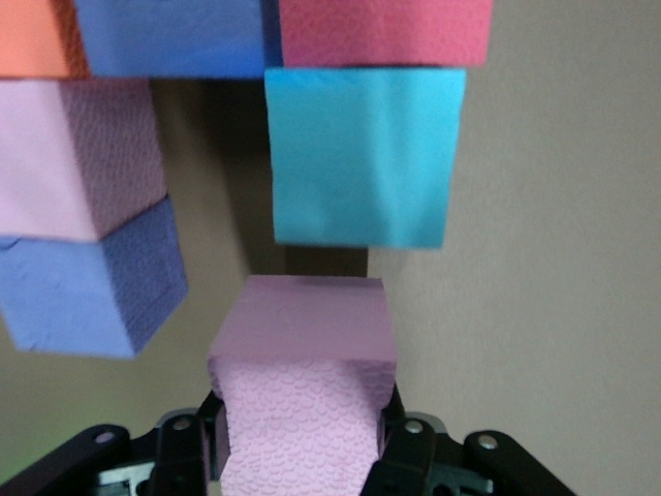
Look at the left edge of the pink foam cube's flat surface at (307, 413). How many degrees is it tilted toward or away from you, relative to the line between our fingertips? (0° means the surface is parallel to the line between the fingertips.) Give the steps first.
Normal (right, down, forward): (-0.03, 0.33, -0.94)
Line between the fingertips: (1.00, -0.02, -0.01)
Result: away by 1 degree

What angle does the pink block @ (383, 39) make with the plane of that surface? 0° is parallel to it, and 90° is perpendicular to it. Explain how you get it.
Ends: right (488, 40); left (282, 38)
Axis, left to right (right, down, forward): (0.99, 0.07, -0.12)
Other normal: (-0.03, 0.33, -0.94)
Result: 6 degrees

